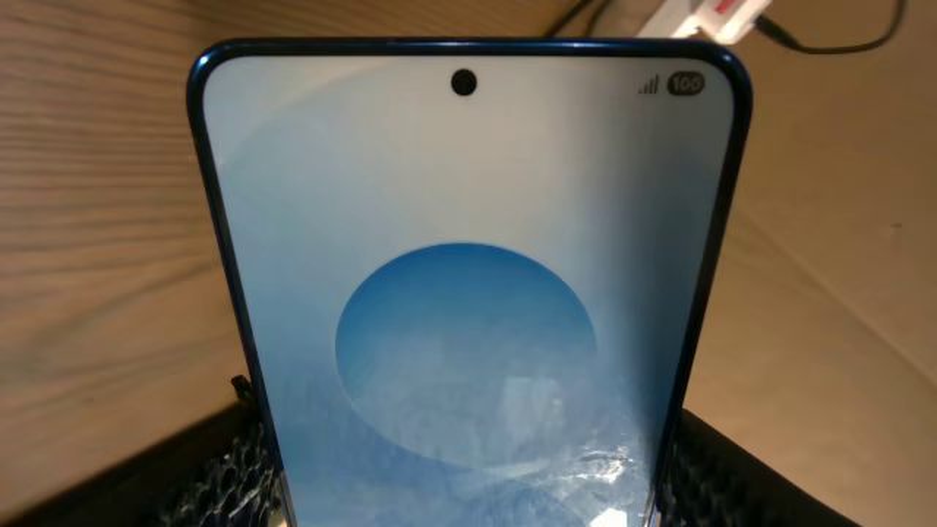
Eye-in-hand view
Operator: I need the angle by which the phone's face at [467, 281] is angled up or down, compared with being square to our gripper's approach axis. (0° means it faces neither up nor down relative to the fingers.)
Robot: Up by 3 degrees.
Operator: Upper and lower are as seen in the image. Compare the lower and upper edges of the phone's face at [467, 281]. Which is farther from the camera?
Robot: The lower edge.
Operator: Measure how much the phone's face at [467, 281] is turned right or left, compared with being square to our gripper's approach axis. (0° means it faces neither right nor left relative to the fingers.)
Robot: Left by 1 degree.
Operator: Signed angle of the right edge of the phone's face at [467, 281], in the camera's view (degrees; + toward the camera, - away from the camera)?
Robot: 2
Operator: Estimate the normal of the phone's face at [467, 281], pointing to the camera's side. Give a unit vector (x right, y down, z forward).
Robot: (-0.02, 0.38, -0.92)
